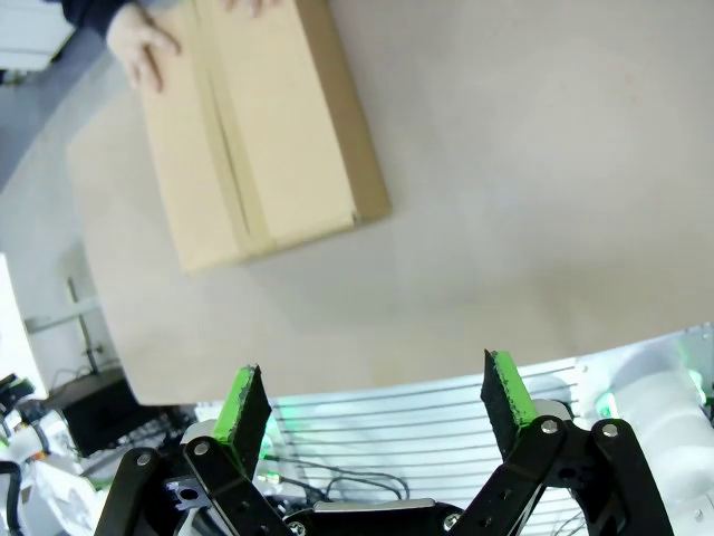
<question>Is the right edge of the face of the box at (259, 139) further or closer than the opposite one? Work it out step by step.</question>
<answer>Normal (right, down, forward): (-0.38, 0.19, -0.91)
Result: closer</answer>
